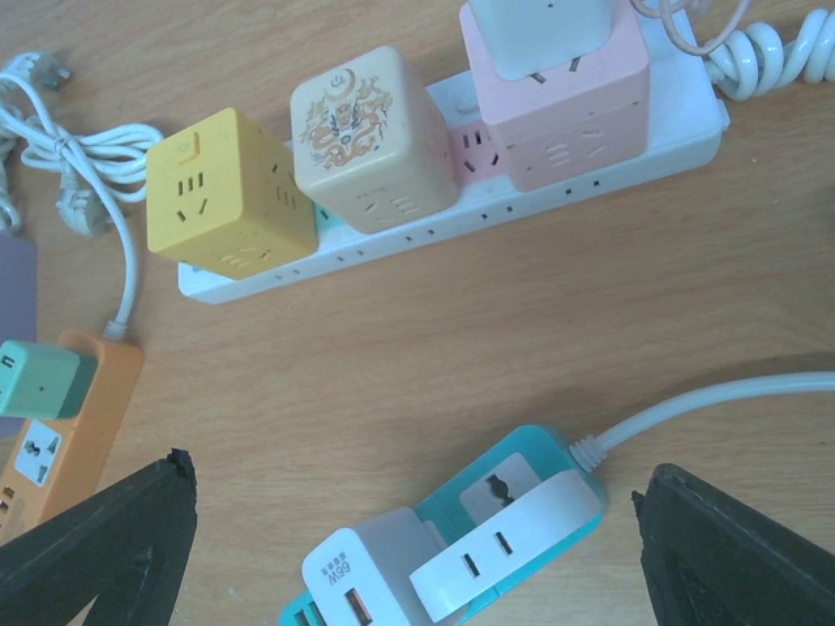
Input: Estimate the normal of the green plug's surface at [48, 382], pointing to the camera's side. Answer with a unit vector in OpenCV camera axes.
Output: [0.88, 0.26, -0.40]
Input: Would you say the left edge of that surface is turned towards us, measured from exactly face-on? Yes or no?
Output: Yes.
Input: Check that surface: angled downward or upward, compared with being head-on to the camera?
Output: Down.
